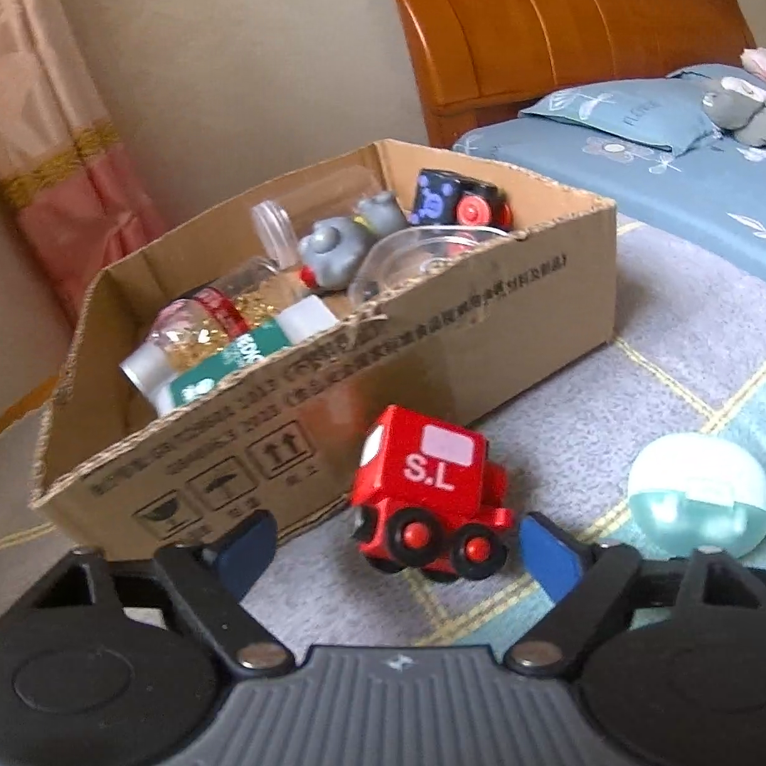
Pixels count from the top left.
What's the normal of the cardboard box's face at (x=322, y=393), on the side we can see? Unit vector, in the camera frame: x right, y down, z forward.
[0.44, 0.50, -0.74]

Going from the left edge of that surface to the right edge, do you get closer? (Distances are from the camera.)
no

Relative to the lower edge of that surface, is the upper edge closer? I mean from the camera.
yes

